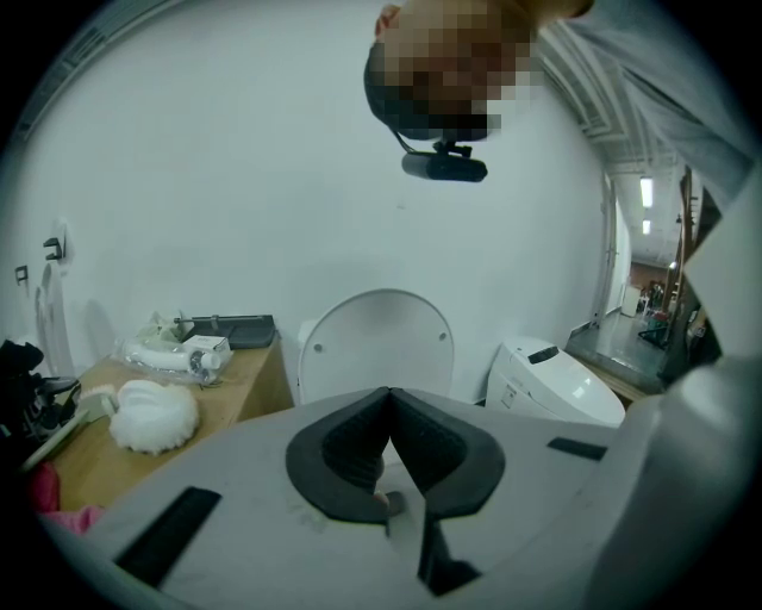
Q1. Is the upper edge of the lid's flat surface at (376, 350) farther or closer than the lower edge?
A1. Closer

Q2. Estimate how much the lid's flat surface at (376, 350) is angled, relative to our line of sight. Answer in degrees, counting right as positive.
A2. 16

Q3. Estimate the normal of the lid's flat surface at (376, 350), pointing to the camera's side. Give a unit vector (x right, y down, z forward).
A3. (0.27, 0.18, -0.95)

